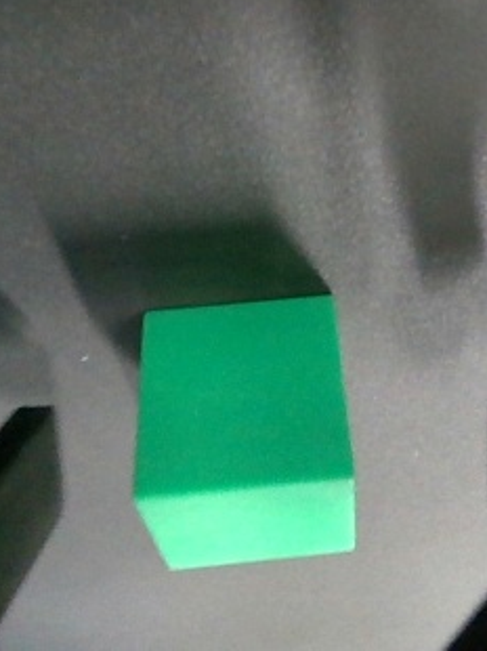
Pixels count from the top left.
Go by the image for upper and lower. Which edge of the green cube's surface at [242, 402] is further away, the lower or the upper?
Upper.
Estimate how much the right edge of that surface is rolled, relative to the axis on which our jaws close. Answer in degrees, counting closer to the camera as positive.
-1
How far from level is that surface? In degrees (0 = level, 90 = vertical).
86°.
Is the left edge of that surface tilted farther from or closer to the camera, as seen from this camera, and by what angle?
5° farther.
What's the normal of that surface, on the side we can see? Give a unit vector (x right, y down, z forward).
[-0.08, -0.48, -0.87]
